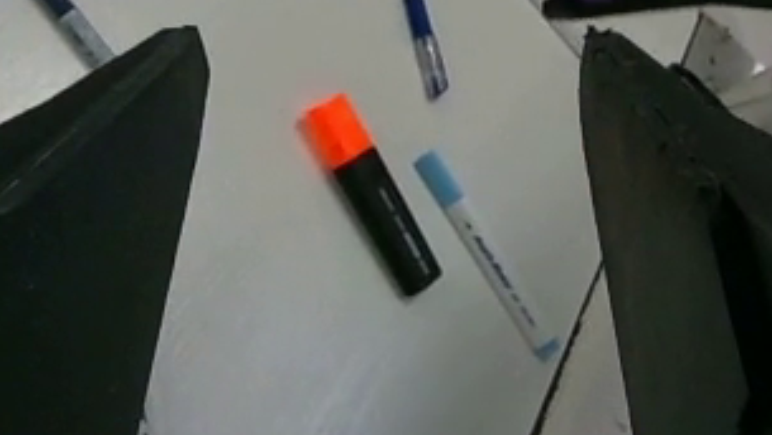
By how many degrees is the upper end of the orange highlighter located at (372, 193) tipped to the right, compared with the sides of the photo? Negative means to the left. -30
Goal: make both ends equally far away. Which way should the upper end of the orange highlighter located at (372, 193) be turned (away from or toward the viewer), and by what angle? Turn it 1 deg away from the viewer.
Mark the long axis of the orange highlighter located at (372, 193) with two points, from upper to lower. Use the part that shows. (320, 102) and (426, 286)
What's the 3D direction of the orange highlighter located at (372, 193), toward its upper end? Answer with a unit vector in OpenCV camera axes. x=-0.52, y=-0.86, z=-0.05
